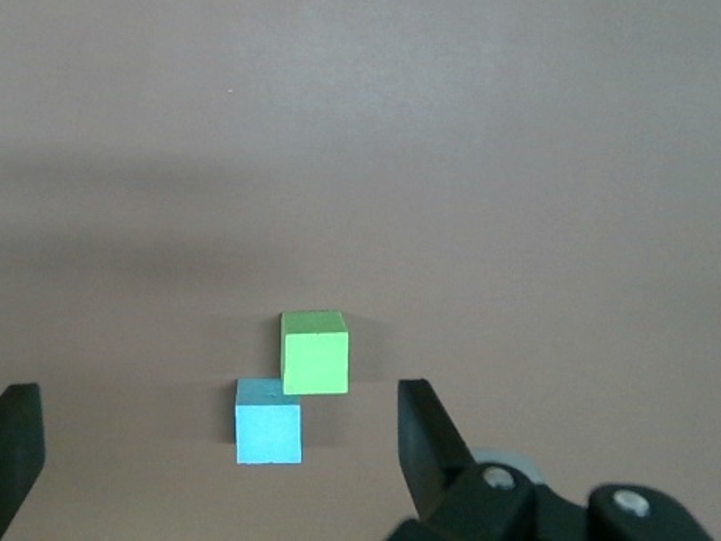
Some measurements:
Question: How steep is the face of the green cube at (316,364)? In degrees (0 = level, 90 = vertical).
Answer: 2°

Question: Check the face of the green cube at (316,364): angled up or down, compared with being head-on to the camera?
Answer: down

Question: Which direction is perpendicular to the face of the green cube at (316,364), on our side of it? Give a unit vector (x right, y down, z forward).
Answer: x=0.17, y=0.23, z=-0.96

